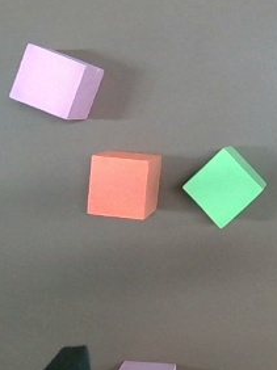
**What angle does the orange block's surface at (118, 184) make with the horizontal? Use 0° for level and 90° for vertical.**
1 degree.

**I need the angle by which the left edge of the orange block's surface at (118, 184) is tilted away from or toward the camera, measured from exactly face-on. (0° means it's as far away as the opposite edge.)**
16 degrees away.

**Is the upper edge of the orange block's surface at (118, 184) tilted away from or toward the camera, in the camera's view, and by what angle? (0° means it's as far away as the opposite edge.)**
8 degrees toward.

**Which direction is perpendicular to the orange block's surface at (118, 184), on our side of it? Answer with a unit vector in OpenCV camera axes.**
x=-0.25, y=0.14, z=-0.96

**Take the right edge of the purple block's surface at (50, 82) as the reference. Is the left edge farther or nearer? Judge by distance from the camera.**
Farther.

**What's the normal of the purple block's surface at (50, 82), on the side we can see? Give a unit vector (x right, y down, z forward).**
x=-0.25, y=0.14, z=-0.96

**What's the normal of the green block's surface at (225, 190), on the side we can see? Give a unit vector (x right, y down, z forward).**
x=-0.30, y=0.11, z=-0.95

